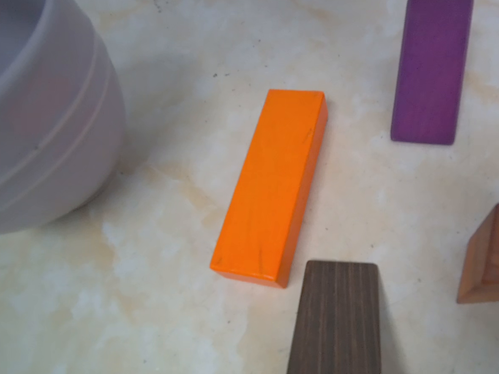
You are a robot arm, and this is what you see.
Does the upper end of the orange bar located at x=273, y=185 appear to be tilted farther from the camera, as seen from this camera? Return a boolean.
True
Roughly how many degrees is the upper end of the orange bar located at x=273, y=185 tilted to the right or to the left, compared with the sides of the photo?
To the right by 16°.
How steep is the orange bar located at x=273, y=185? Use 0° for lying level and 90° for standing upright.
1°.
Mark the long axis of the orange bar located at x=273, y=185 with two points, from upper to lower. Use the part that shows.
x=302, y=83 and x=246, y=282
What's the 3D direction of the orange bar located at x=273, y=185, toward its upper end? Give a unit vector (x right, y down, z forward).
(0.30, -0.87, 0.40)
